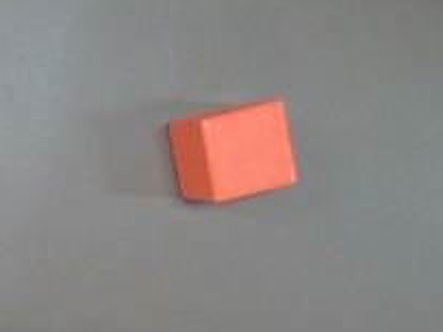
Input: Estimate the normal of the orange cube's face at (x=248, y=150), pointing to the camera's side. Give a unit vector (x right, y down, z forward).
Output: (0.43, 0.10, -0.90)
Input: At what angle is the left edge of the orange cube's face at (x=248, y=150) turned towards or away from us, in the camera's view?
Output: 27 degrees towards
